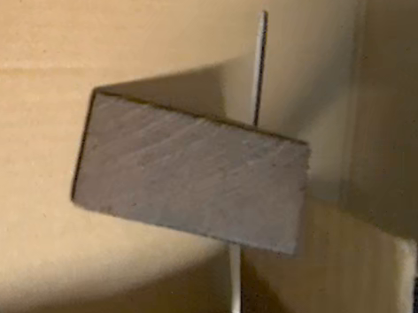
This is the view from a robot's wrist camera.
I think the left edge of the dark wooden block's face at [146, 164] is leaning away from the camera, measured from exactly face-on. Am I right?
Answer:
No
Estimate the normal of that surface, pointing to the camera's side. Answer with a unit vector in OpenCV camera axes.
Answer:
x=0.66, y=0.12, z=-0.74
